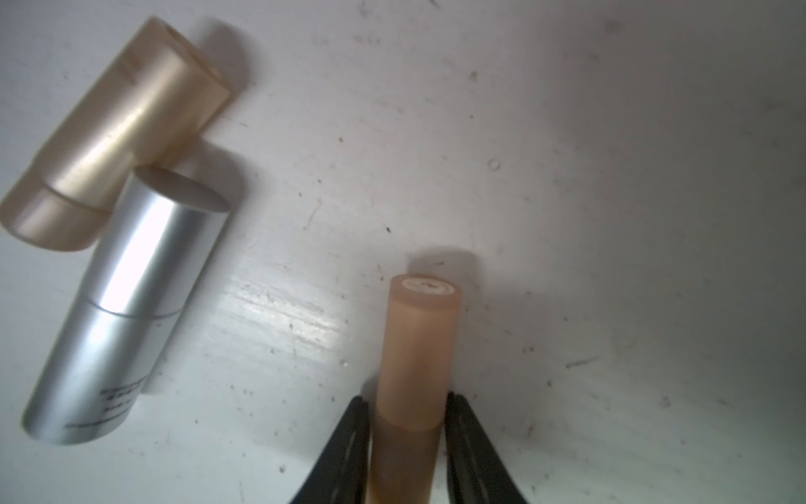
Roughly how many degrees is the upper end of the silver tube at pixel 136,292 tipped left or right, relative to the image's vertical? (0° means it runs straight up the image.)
right by 23 degrees

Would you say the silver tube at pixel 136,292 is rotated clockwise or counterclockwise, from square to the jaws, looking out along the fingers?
clockwise

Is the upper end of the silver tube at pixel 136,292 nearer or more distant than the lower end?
nearer

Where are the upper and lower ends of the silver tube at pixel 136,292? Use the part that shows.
185,176 and 72,443

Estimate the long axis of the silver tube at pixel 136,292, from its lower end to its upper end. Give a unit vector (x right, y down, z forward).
(0.51, -0.85, -0.15)

